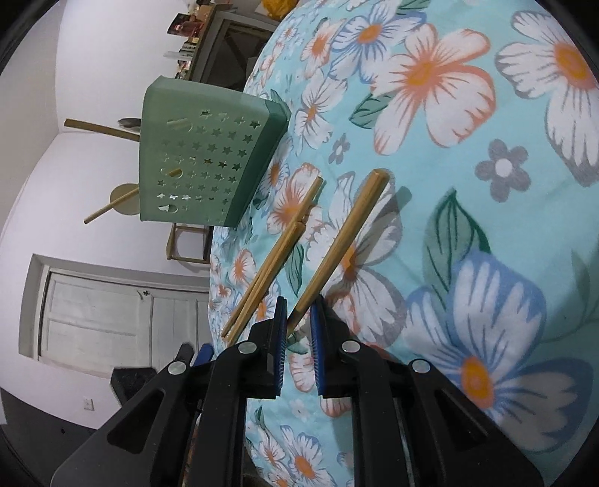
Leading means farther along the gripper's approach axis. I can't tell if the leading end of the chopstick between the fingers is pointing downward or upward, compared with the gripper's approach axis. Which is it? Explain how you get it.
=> Ends: lower <284, 332>; upper <384, 170>
Axis, upper to lower (right, down, forward): (-0.40, 0.78, 0.48)
Fingers: (-0.01, -0.24, 0.97)
Result: Downward
